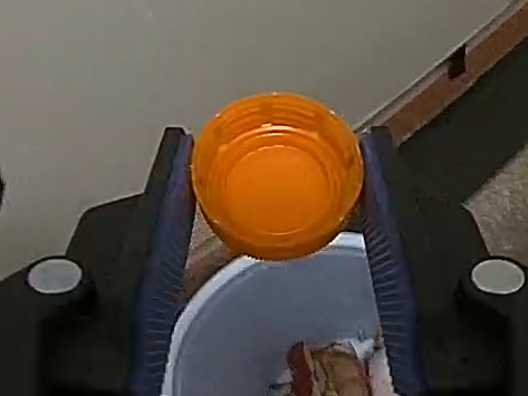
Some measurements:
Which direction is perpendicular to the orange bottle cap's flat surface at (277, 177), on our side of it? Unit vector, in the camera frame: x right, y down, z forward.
(-0.03, -0.24, -0.97)

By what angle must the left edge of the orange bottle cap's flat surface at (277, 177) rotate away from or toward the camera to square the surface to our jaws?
turn it 1° toward the camera

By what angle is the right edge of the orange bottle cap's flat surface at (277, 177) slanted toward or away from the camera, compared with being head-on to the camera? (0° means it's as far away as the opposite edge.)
0°

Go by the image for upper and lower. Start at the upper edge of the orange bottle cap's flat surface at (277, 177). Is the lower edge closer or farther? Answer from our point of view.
closer

